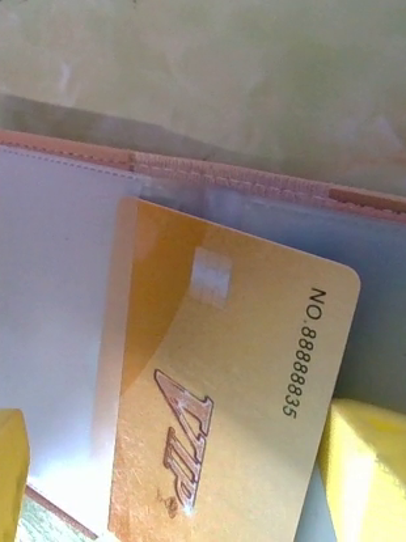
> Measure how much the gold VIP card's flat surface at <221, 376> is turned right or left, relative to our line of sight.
35° left
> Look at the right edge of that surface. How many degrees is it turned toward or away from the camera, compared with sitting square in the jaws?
38° toward the camera
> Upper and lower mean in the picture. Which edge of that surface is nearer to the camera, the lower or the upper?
the upper edge
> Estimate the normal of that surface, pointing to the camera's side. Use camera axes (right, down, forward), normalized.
x=-0.56, y=0.16, z=-0.81
